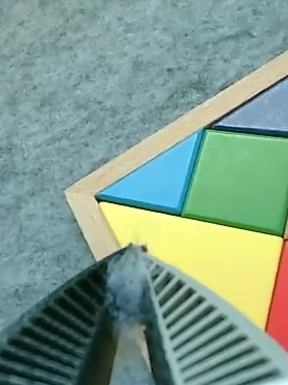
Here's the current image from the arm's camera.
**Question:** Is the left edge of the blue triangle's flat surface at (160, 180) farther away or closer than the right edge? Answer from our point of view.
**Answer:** farther away

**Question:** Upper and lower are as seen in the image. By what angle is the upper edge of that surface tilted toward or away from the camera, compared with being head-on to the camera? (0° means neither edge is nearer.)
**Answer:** 23 degrees away

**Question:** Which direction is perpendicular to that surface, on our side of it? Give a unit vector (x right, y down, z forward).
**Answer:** (-0.27, -0.36, -0.89)

